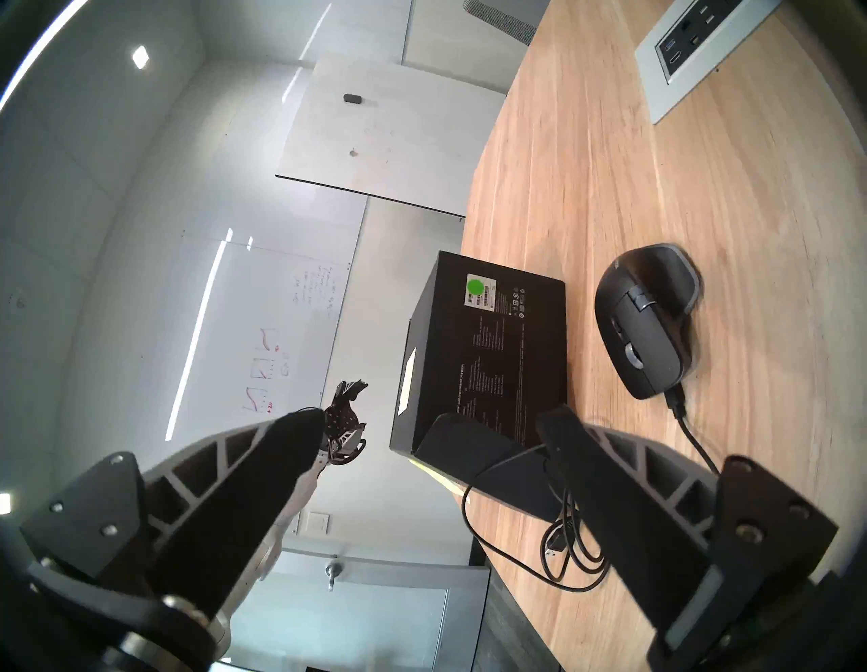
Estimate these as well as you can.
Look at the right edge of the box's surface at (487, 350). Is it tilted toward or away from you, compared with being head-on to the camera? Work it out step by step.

Normal (right, down, forward): x=0.22, y=-0.31, z=-0.93
Result: Away

